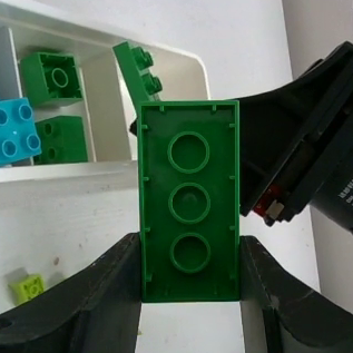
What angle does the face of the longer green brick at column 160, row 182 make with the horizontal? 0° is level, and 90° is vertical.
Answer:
57 degrees.
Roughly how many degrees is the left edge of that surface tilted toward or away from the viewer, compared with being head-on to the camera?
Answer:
4 degrees away from the viewer.
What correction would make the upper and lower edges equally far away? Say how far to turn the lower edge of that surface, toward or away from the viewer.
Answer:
Turn it 1 degree toward the viewer.
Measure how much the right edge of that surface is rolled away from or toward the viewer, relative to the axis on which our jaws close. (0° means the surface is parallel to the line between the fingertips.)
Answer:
3 degrees away from the viewer.
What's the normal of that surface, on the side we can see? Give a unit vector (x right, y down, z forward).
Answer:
x=-0.04, y=0.00, z=-1.00
